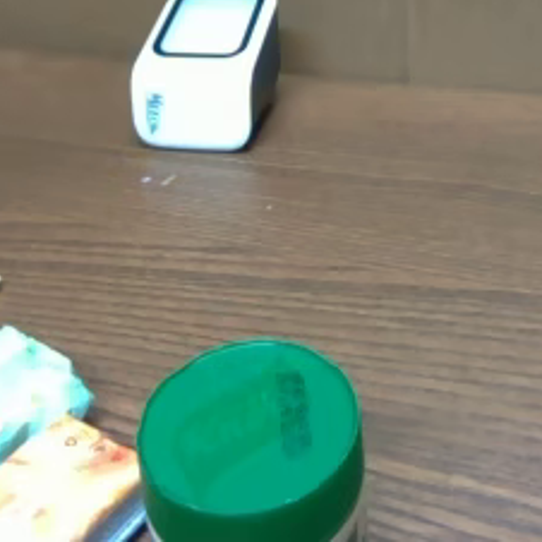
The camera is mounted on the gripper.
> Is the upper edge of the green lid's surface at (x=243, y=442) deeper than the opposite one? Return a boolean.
true
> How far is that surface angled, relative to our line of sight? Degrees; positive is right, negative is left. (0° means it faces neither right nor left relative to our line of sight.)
-8
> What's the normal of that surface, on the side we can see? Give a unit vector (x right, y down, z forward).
(-0.08, -0.77, -0.63)
